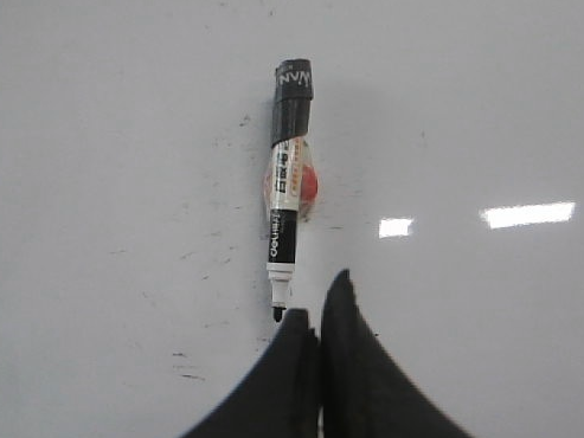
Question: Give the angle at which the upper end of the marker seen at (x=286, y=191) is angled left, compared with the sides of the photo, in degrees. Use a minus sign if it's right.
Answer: -4

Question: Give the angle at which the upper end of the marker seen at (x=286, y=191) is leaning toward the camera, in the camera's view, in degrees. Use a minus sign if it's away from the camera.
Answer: -5

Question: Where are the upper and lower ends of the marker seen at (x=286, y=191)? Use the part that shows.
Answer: (x=295, y=58) and (x=277, y=321)

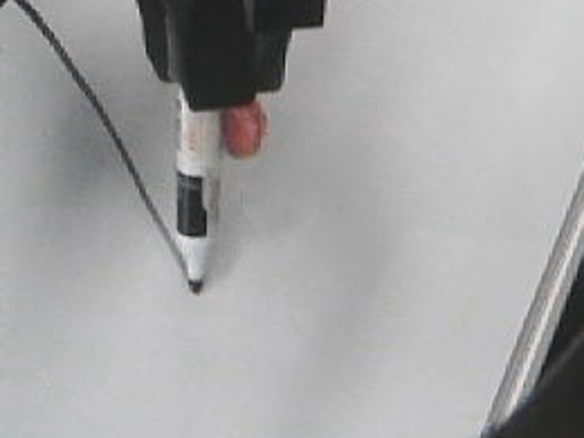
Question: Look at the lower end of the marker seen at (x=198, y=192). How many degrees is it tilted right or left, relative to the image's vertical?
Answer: Left by 3°

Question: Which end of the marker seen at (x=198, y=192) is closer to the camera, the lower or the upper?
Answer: Upper

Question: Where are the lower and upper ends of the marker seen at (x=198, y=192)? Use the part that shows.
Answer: (x=192, y=293) and (x=203, y=93)

